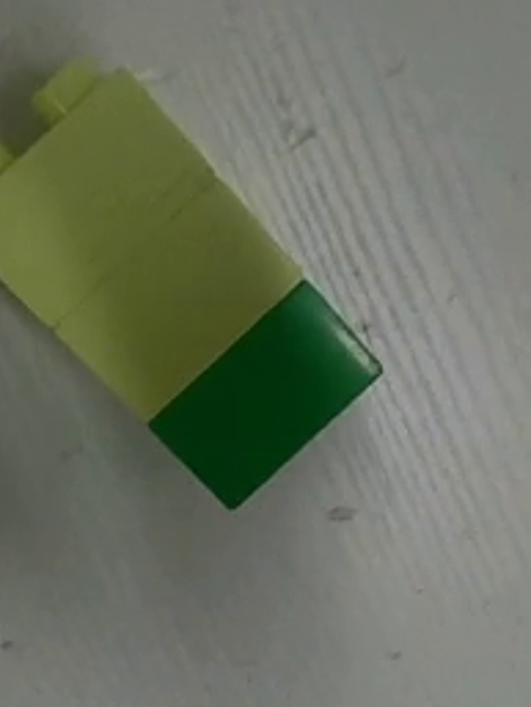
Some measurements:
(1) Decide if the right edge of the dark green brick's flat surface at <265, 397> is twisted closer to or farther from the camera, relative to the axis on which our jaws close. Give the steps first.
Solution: Normal (right, down, forward): x=0.23, y=0.22, z=-0.95
Line between the fingertips: x=1.00, y=-0.02, z=-0.06
Result: farther from the camera
